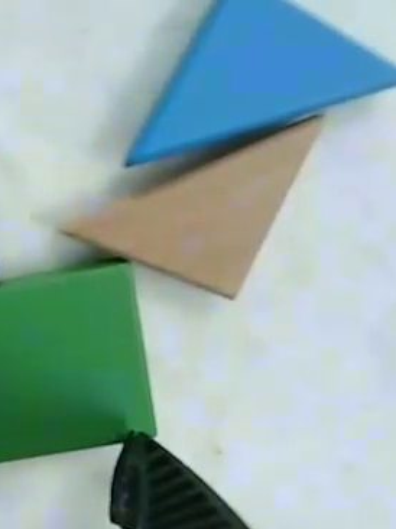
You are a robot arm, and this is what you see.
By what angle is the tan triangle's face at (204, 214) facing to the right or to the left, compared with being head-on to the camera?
to the right by 10°

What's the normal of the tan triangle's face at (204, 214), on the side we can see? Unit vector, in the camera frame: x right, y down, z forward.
(0.17, 0.20, -0.96)

